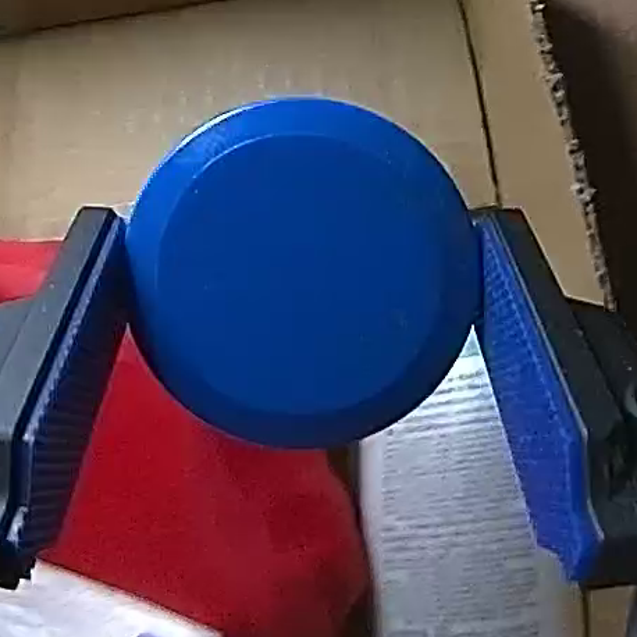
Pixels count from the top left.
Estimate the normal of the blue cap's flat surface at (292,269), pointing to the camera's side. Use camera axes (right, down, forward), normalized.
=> [0.01, 0.20, -0.98]
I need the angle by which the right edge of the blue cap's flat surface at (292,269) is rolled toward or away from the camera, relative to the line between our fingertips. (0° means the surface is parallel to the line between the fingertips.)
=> Toward by 1 degree.
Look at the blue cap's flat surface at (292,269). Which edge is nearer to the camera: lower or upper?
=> Upper.
